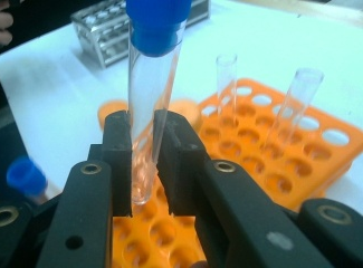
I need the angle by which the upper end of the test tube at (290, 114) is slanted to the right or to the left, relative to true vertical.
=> Right by 4 deg
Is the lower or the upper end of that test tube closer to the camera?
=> Upper
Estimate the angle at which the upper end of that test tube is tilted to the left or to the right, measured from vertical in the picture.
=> Right by 26 deg
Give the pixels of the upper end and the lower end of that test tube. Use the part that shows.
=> (312, 68) and (269, 156)
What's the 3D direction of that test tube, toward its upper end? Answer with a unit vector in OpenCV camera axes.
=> [0.06, -0.71, -0.70]
